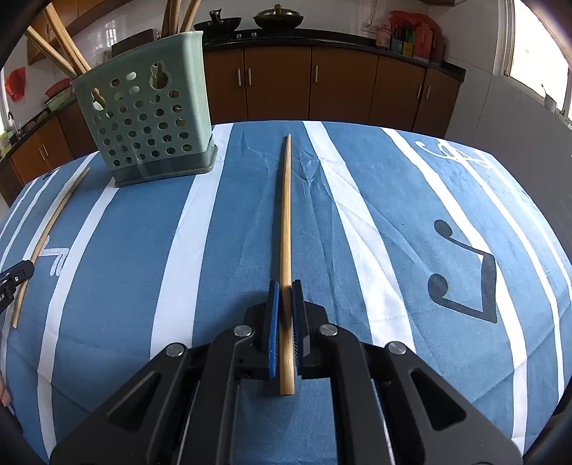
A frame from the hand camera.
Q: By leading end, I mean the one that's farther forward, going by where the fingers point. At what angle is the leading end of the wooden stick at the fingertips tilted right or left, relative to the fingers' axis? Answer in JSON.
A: {"direction": "none", "degrees": 0}
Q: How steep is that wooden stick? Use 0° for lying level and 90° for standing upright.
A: 2°
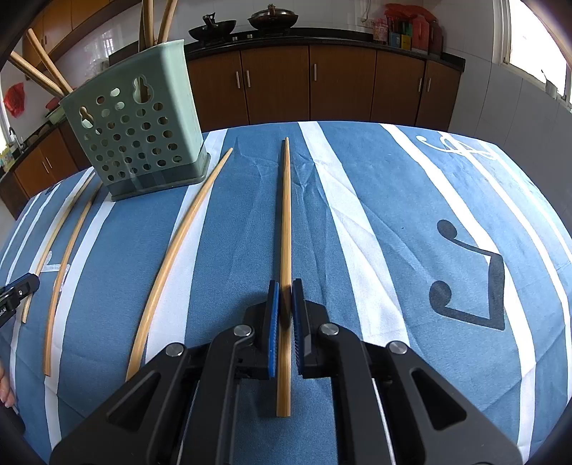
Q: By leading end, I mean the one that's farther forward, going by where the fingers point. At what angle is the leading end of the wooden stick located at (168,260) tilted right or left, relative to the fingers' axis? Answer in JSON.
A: {"direction": "right", "degrees": 8}
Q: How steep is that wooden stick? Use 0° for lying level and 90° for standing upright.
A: 0°
